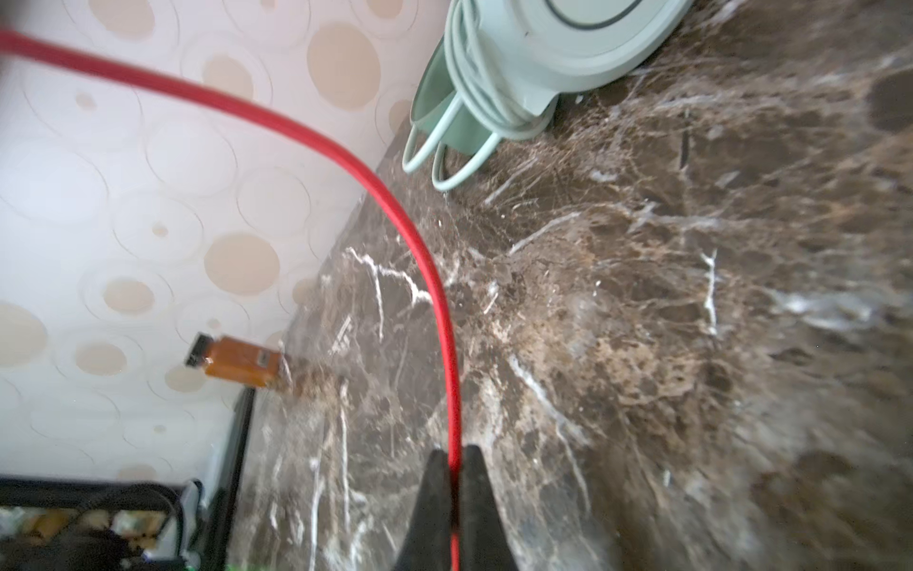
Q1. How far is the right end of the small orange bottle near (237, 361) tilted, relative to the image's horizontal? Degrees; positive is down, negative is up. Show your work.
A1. Ends: right (278, 374); left (191, 347)
Result: 17

